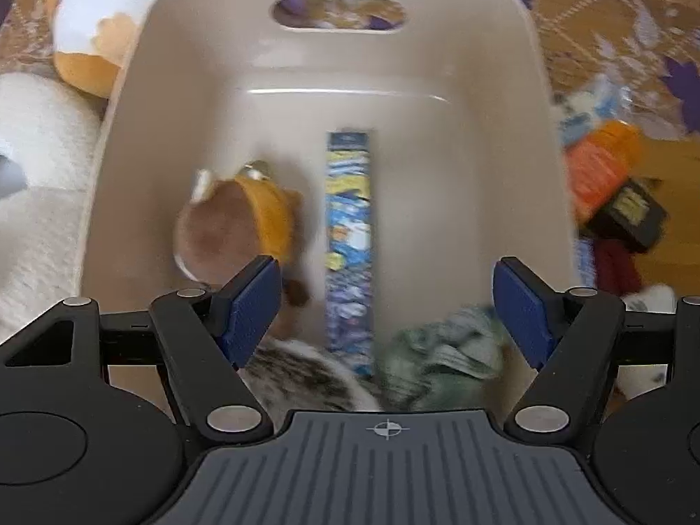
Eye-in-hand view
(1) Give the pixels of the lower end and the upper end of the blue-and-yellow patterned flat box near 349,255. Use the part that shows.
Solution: 353,380 and 347,130
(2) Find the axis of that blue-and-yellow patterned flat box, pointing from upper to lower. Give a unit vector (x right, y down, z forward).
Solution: (0.02, 0.98, -0.20)
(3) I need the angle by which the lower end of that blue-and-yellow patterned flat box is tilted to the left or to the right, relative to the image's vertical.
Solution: 1 degree to the right
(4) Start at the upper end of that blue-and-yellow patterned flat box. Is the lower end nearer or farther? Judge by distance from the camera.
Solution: Nearer
